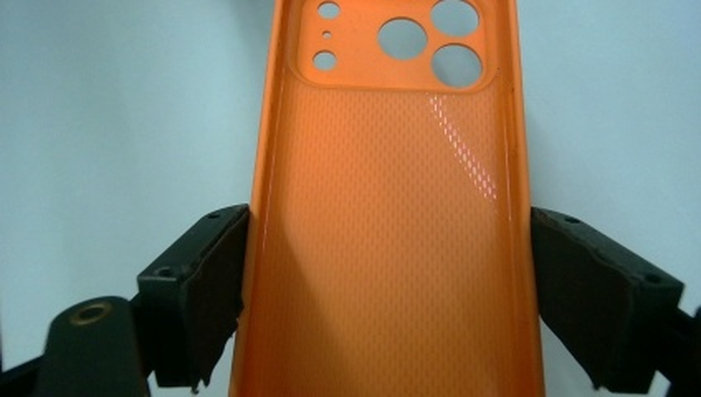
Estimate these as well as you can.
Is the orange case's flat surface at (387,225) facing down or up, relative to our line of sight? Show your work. Normal (right, down, forward): (-0.01, -0.26, -0.97)
Result: up
